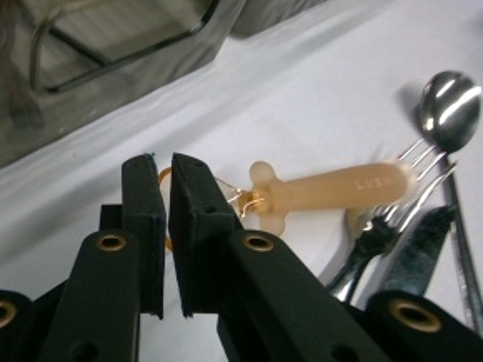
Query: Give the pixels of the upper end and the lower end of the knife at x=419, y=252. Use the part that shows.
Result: x=445, y=205 and x=393, y=299
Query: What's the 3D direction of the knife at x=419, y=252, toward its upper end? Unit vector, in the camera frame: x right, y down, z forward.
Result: (0.55, -0.49, 0.68)
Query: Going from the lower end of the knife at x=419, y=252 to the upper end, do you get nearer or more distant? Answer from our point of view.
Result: More distant
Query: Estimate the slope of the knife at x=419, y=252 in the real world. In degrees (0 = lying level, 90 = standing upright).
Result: 1 degree
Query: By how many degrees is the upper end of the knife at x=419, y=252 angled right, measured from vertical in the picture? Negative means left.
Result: 29
